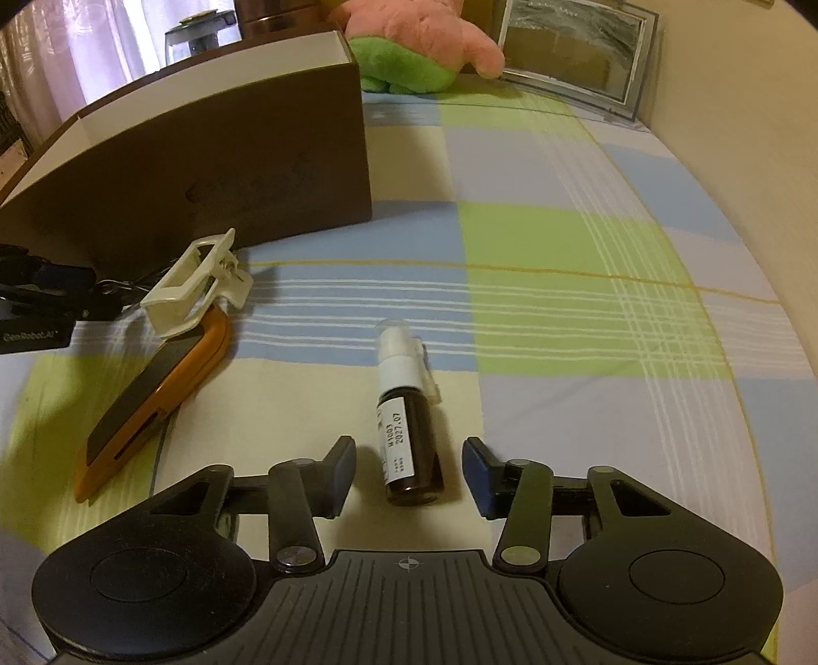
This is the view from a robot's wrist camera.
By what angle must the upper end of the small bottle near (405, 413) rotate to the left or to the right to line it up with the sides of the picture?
turn it 7° right
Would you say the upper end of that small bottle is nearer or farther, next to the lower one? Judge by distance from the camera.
farther
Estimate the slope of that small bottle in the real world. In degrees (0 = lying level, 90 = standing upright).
8°
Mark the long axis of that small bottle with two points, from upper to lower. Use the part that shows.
(393, 320) and (417, 505)
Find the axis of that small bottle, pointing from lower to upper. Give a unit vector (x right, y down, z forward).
(-0.11, -0.72, 0.69)
